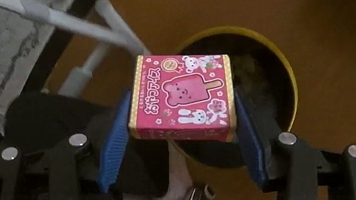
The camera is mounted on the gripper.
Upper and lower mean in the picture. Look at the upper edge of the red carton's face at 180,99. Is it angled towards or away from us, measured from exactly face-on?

Away.

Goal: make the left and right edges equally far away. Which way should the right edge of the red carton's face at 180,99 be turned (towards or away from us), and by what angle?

Turn it away from us by 2°.

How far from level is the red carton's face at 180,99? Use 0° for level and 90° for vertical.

34°.

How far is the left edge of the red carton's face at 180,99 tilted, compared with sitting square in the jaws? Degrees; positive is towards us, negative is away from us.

-2

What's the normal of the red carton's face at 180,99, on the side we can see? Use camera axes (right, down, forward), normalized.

x=-0.04, y=-0.39, z=-0.92

